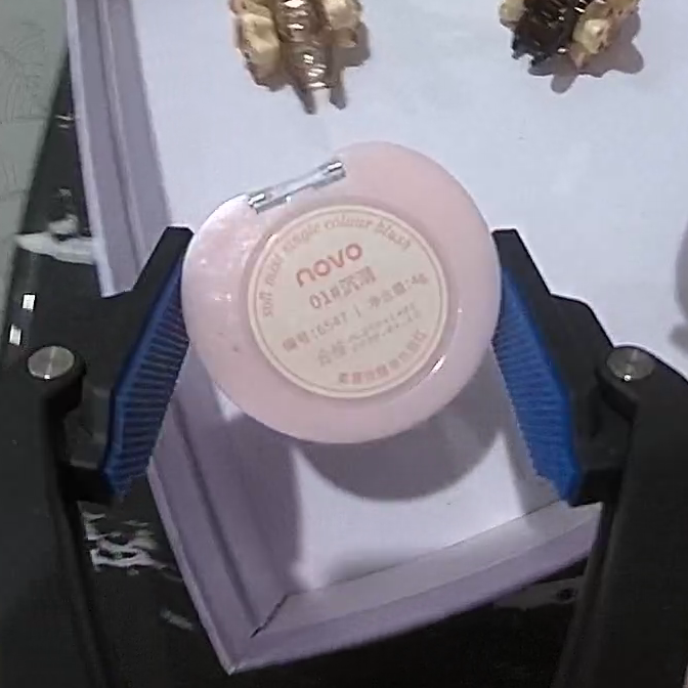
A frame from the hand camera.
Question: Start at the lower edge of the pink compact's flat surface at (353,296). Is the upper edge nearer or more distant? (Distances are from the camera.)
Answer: more distant

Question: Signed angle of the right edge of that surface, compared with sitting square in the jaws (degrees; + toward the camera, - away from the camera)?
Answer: -1

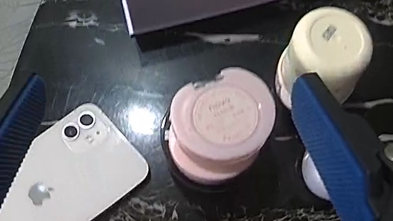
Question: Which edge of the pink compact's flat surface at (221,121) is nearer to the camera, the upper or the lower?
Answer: the lower edge

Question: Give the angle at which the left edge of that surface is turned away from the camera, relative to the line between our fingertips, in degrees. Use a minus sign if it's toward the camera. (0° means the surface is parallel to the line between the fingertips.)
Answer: 2

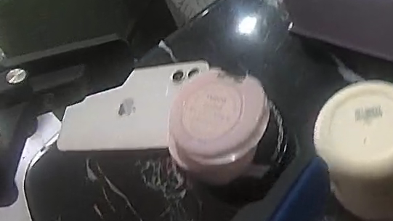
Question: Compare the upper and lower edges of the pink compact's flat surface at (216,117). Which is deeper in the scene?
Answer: the upper edge

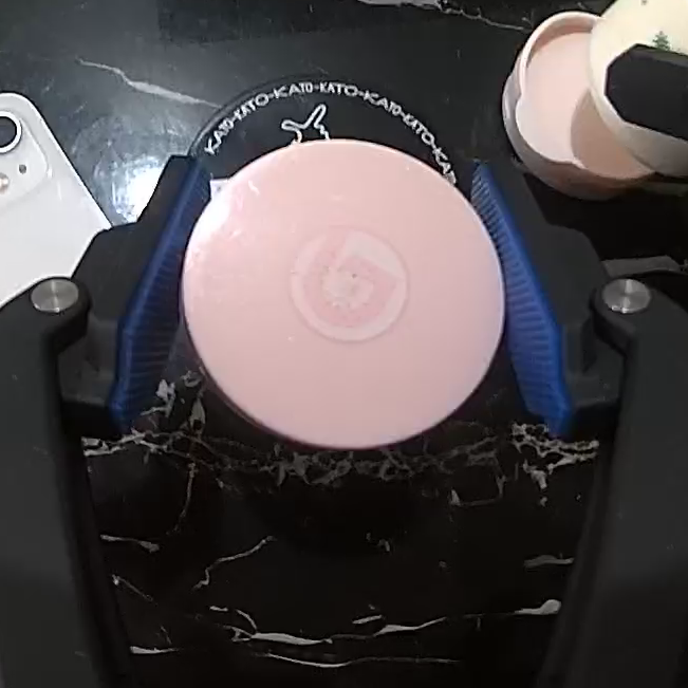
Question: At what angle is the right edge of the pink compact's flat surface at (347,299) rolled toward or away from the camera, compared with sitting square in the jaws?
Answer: away from the camera by 11 degrees

